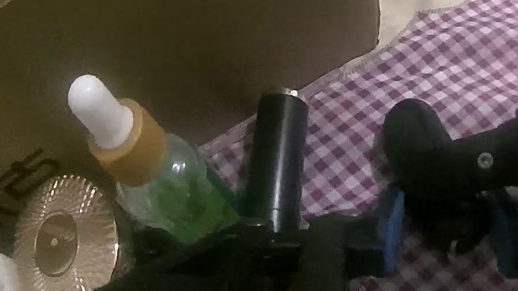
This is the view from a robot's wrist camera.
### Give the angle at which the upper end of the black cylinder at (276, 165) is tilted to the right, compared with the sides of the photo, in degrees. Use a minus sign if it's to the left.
4

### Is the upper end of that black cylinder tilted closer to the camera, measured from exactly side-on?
No.

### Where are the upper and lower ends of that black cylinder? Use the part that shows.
(283, 88) and (272, 241)

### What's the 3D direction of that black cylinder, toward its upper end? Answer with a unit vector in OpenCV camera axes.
[0.11, -0.89, 0.43]

